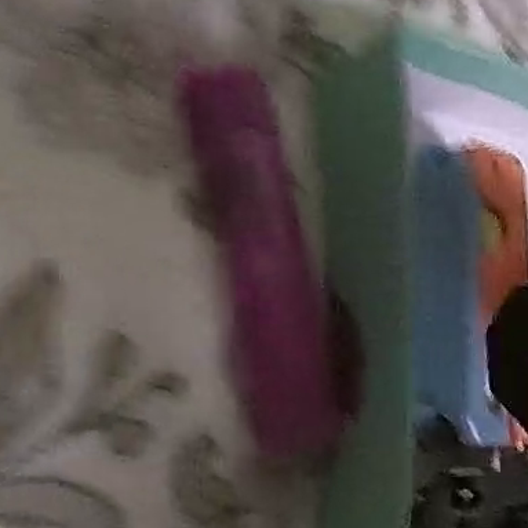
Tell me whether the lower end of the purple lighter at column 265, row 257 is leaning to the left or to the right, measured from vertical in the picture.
Right.
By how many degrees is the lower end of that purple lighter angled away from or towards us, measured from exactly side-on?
2° away.
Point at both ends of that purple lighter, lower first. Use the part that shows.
column 295, row 459 and column 215, row 59
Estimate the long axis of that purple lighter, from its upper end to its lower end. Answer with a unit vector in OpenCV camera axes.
x=0.22, y=0.97, z=0.04
